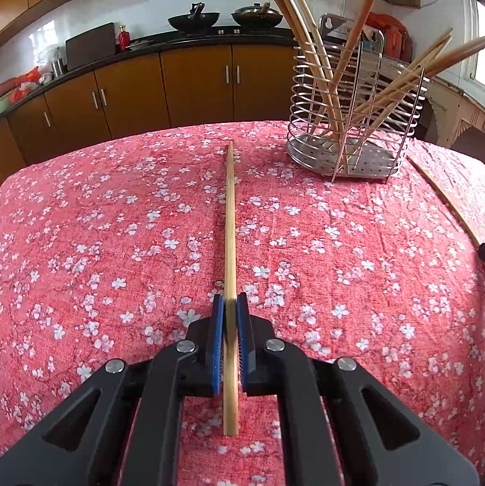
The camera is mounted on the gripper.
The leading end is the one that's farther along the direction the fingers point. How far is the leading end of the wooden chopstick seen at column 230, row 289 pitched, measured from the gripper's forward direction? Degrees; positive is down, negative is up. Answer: -36
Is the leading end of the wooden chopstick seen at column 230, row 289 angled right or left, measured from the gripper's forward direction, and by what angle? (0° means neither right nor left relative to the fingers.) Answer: 0 deg
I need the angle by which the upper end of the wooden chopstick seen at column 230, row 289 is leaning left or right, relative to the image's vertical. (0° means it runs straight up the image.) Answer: 0 deg
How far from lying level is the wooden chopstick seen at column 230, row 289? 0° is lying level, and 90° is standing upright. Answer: 0 deg
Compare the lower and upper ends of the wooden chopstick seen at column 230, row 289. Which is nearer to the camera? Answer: The lower end
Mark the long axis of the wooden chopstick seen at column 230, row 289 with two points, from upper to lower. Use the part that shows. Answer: column 230, row 141 and column 230, row 435
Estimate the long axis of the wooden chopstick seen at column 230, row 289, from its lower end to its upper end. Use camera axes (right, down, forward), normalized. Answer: x=-0.03, y=-0.78, z=0.62
